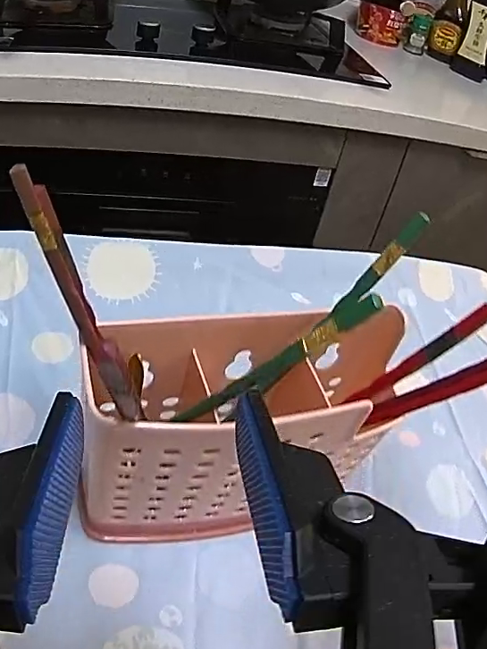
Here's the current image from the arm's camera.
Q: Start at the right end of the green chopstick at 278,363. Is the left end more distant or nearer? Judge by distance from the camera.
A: More distant
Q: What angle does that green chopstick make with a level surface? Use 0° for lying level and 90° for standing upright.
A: 62°
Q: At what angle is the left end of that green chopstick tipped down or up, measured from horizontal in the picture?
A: 33° down
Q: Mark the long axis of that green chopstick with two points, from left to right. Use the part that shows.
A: 175,426 and 379,296
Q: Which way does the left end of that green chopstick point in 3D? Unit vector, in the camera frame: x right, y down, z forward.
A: x=-0.65, y=0.48, z=0.59
